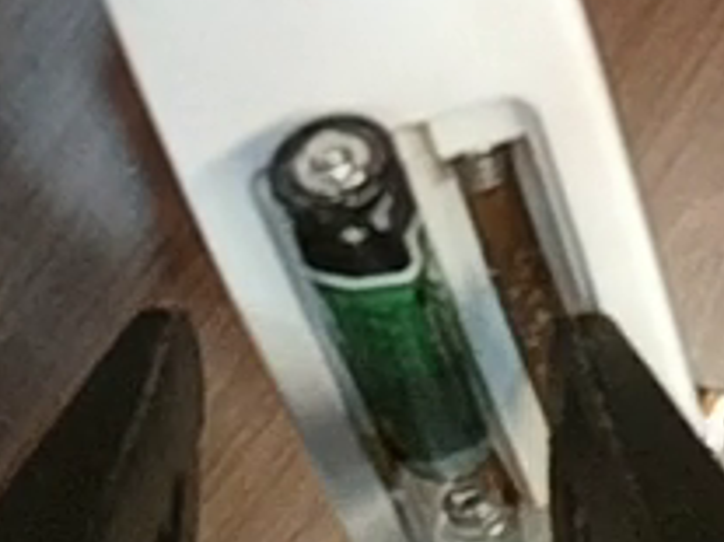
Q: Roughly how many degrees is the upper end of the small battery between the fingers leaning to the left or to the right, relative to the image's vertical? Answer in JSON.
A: {"direction": "left", "degrees": 22}
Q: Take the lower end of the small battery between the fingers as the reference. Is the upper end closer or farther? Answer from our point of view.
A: closer
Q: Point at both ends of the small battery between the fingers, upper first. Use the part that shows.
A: (317, 122) and (458, 481)
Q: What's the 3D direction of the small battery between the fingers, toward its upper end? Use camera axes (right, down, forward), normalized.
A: x=-0.29, y=-0.76, z=-0.58
